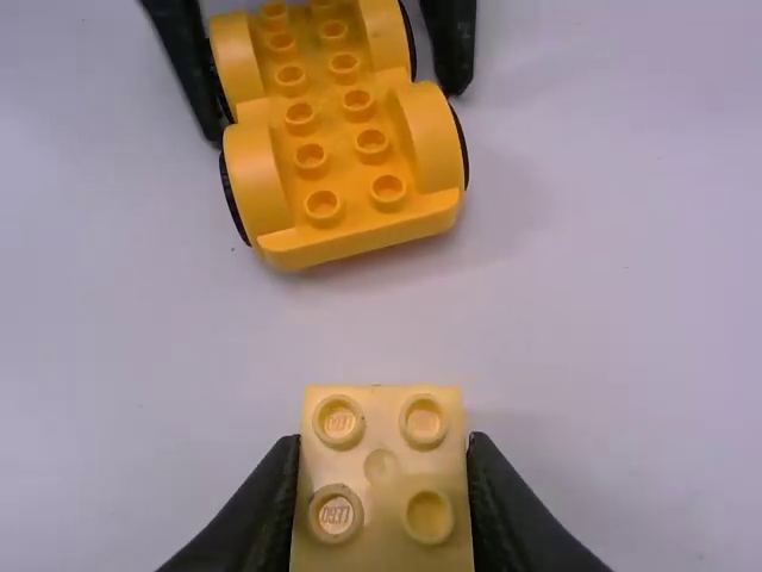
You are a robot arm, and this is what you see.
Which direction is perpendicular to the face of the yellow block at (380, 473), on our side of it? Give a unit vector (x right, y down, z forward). [-0.05, -0.42, -0.90]
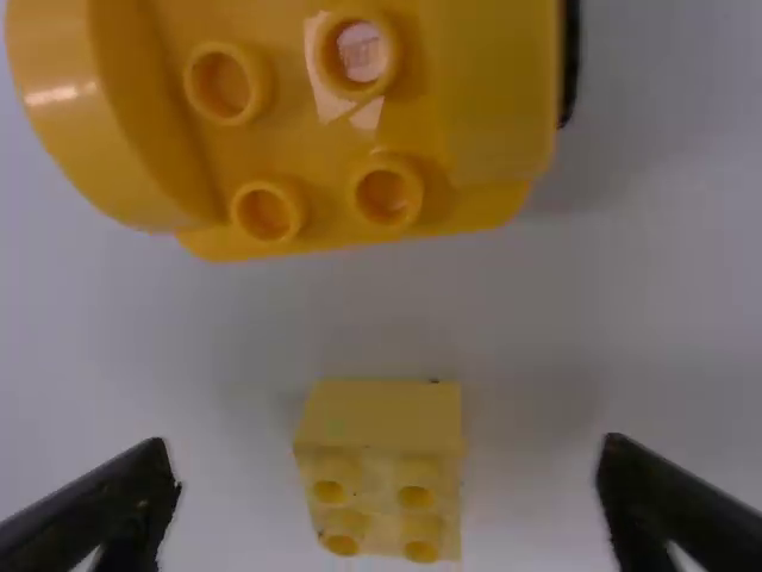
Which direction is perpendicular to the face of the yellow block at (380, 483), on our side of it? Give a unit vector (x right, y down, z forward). [-0.13, 0.43, -0.89]
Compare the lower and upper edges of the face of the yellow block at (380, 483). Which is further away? the lower edge
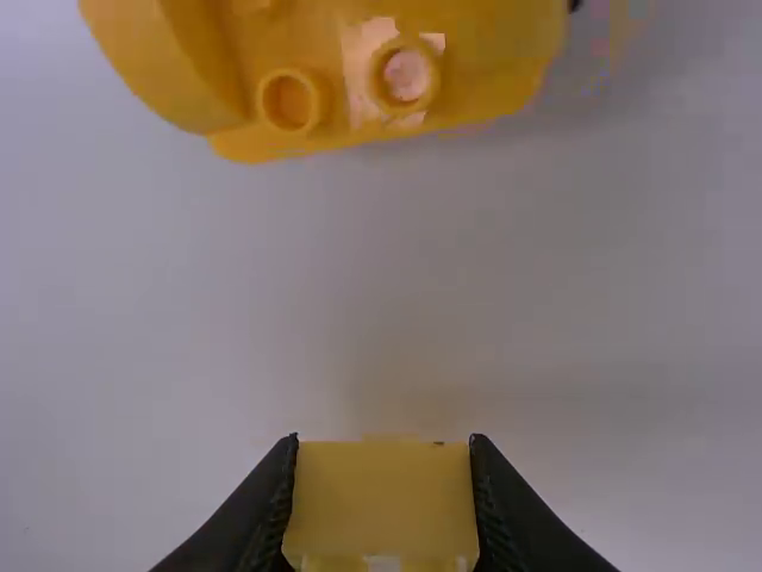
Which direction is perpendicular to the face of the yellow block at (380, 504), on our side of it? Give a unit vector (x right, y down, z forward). [-0.07, -0.61, -0.79]
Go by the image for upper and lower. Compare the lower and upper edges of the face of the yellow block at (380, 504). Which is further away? the upper edge
